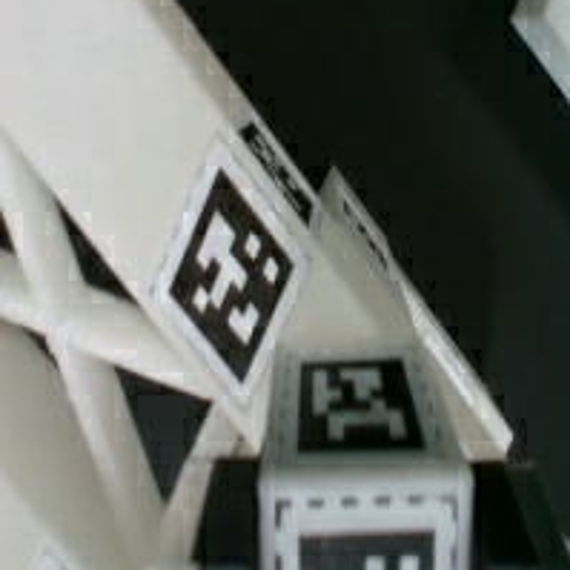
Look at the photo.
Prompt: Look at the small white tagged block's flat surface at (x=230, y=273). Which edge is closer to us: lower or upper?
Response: The upper edge.

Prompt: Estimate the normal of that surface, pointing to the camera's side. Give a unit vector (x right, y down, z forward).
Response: x=-0.11, y=0.25, z=-0.96

